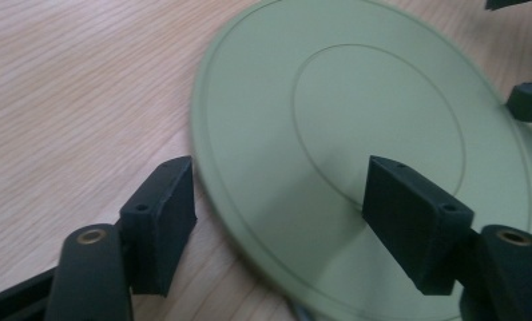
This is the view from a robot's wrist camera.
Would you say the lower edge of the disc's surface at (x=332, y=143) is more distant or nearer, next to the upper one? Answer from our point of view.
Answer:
nearer
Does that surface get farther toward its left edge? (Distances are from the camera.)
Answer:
no
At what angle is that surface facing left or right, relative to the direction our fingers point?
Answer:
16° right
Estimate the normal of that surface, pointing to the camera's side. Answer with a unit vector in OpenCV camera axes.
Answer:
[0.27, -0.38, -0.89]
